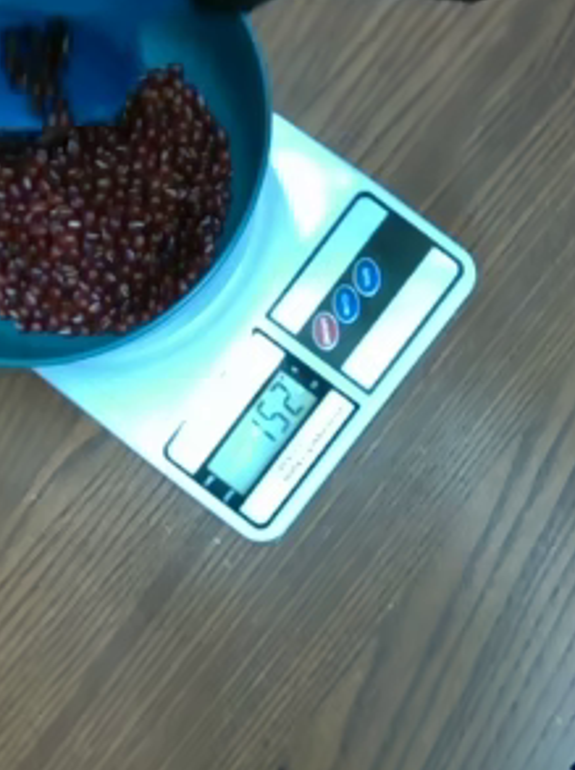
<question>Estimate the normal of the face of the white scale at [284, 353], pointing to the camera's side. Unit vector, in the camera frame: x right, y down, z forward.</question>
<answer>(-0.01, -0.06, -1.00)</answer>
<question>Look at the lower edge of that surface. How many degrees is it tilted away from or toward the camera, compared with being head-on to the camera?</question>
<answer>6 degrees toward.</answer>
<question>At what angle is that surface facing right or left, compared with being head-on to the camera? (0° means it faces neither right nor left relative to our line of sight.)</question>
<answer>1 degree left.</answer>
